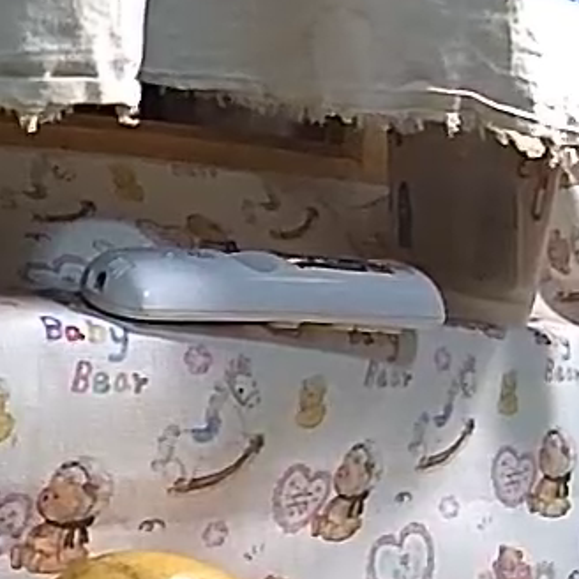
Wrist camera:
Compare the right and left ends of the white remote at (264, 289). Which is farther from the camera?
Right.
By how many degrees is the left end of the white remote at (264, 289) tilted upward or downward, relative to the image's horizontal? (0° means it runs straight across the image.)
2° up.
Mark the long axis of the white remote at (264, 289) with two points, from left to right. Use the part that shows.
(83, 285) and (444, 297)
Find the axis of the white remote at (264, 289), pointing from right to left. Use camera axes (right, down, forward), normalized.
[-0.82, -0.01, -0.57]
